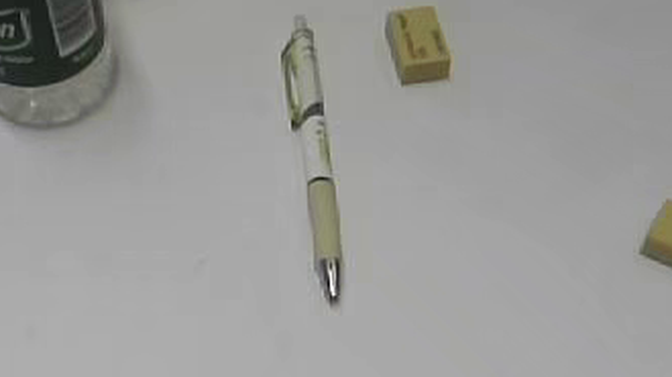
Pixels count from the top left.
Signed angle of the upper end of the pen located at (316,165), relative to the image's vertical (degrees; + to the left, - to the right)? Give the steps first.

Ends: upper (293,18); lower (337,302)
Result: 9

